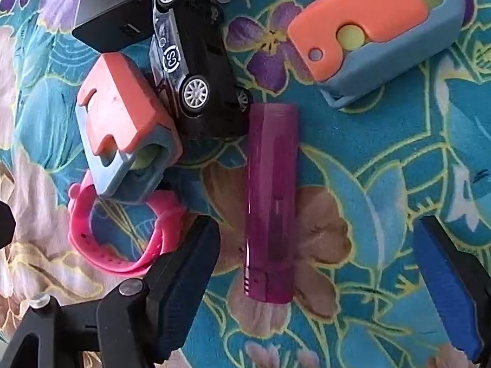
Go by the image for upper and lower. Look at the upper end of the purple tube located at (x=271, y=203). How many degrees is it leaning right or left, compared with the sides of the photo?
right by 1°
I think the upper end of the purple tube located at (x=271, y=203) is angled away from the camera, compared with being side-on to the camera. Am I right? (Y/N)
N
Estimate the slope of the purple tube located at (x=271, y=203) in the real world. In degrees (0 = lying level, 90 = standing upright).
1°
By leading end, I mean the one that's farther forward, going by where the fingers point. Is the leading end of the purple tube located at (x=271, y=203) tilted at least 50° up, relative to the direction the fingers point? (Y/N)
Y
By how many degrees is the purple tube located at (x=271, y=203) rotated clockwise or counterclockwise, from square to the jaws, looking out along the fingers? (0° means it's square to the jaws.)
clockwise by 2°
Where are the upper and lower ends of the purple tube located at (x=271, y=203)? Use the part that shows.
(x=275, y=103) and (x=271, y=303)
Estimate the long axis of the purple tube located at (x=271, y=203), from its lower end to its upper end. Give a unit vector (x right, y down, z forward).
(0.03, -1.00, -0.08)
